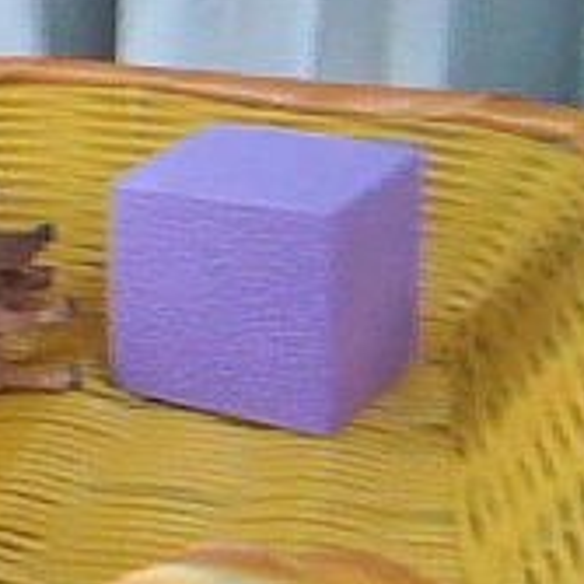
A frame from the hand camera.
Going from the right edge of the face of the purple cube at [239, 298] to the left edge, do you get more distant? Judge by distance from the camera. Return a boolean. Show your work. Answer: Normal (right, down, forward): x=-0.36, y=0.34, z=-0.87
Result: True
